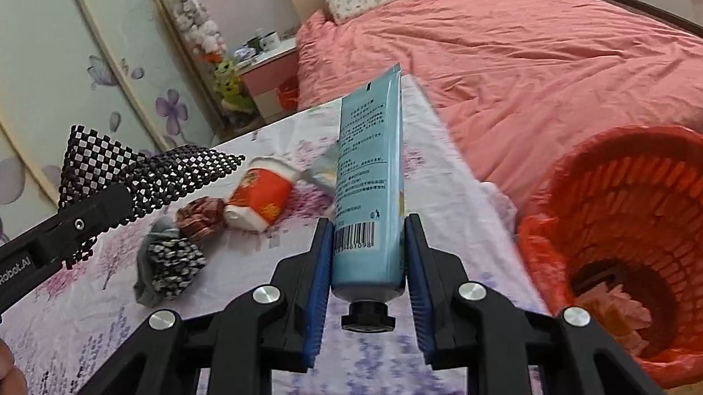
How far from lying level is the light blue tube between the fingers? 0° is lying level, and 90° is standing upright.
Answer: 13 degrees
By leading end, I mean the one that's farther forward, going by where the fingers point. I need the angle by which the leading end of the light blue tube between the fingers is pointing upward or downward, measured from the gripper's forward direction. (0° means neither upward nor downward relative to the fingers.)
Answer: 33 degrees up
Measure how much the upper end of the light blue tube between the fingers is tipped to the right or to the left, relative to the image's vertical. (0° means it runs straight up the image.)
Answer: 0 degrees
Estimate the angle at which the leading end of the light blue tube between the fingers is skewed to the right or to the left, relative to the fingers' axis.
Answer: 0 degrees
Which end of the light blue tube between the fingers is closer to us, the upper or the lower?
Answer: lower
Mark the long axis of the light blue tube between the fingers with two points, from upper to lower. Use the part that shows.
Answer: <369, 64> and <370, 332>
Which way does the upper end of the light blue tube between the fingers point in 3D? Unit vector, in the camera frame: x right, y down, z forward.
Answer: x=0.03, y=-0.84, z=0.55
